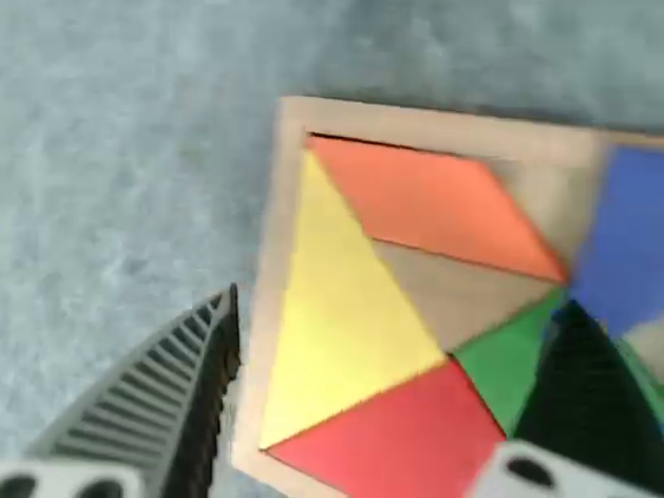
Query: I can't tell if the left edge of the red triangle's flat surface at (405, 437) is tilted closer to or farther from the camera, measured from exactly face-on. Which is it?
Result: Farther from the camera.
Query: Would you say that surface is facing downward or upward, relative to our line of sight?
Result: Downward.
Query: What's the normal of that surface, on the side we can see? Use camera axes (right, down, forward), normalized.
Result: x=-0.38, y=0.11, z=-0.92
